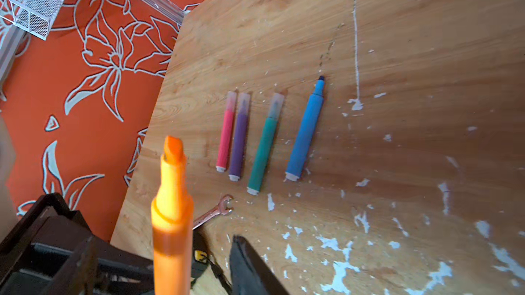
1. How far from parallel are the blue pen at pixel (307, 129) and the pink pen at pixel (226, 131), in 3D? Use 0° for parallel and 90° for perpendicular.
17°
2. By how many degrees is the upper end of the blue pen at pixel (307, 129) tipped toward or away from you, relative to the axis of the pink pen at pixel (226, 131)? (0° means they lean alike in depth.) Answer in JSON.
{"direction": "toward", "degrees": 10}
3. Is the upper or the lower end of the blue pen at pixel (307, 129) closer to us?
lower
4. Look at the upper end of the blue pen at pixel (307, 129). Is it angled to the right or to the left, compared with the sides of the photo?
right
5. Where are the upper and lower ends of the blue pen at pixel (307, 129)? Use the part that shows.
(323, 75) and (291, 180)
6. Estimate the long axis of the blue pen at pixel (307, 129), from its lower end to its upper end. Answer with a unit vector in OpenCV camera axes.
x=0.33, y=-0.93, z=0.13
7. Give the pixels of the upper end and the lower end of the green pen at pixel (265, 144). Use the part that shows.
(279, 93) and (252, 194)
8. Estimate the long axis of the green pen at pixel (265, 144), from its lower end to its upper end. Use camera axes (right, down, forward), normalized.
x=0.27, y=-0.95, z=0.18
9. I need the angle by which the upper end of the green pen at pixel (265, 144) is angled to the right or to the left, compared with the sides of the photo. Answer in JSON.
{"direction": "right", "degrees": 15}
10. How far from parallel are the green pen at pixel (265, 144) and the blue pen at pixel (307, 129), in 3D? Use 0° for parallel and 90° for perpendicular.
4°
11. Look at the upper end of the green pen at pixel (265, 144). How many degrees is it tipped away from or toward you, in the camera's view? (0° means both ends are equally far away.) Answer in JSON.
{"direction": "away", "degrees": 11}
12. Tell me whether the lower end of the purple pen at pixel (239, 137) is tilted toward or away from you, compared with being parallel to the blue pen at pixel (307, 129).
toward
